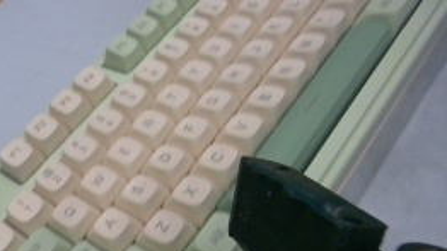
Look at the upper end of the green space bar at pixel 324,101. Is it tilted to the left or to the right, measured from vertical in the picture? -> Right.
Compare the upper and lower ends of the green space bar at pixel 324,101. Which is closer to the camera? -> Lower.
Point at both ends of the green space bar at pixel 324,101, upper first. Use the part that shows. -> 385,19 and 276,167
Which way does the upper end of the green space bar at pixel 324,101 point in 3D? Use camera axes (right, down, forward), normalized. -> x=0.49, y=-0.63, z=0.60
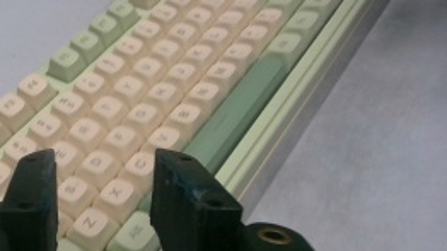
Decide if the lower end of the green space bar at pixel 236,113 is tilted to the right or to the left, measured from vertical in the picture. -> Left.
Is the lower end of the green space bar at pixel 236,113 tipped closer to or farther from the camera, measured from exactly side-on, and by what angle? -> 46 degrees closer.
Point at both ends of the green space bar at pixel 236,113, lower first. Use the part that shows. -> 198,162 and 280,58
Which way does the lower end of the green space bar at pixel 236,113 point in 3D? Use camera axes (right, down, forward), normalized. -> x=-0.44, y=0.59, z=-0.68
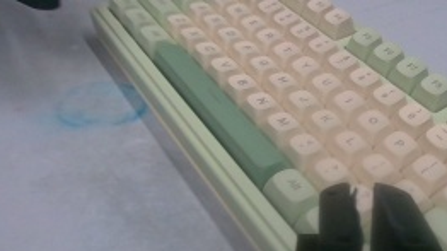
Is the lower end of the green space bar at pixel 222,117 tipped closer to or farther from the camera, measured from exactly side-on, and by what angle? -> 49 degrees closer.
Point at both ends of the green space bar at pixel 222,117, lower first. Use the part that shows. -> 277,178 and 158,46
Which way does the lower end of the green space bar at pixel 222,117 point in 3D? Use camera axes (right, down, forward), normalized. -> x=0.46, y=0.53, z=-0.71
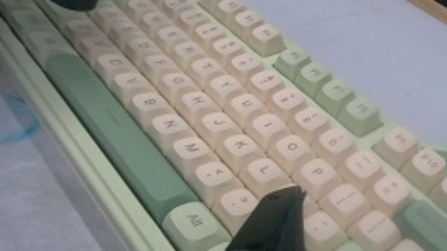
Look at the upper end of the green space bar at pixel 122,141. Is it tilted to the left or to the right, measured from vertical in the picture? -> Left.
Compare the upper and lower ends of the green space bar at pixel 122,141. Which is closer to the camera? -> Lower.
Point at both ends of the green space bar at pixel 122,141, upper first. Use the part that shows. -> 55,56 and 176,210
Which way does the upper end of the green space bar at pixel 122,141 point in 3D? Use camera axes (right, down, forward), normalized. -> x=-0.51, y=-0.54, z=0.67
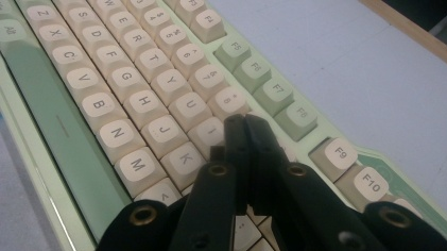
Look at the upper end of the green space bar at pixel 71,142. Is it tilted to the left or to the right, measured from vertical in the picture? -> Left.
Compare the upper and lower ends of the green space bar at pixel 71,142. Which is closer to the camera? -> Lower.
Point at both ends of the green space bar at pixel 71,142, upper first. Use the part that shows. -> 17,41 and 117,227
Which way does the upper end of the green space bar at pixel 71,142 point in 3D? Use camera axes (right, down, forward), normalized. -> x=-0.61, y=-0.74, z=0.30
